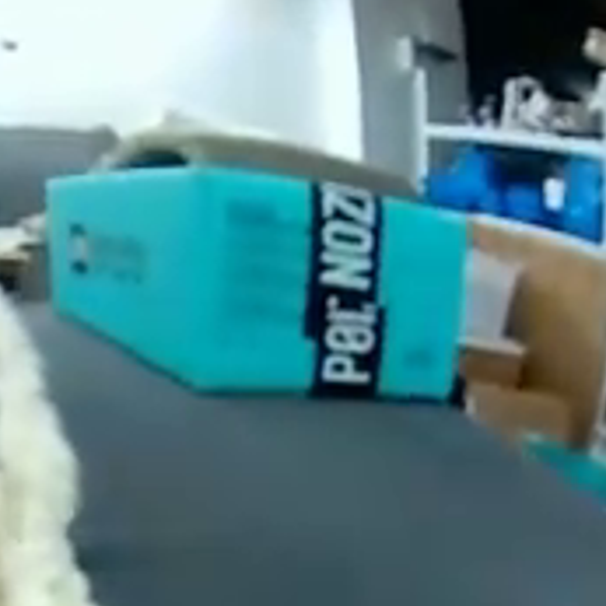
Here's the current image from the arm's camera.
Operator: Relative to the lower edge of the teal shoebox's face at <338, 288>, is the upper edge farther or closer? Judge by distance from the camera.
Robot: closer
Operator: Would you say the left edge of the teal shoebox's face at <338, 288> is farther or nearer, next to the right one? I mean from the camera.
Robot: nearer
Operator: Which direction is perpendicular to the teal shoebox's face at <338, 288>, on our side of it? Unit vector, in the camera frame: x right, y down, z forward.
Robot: x=0.54, y=0.15, z=-0.83
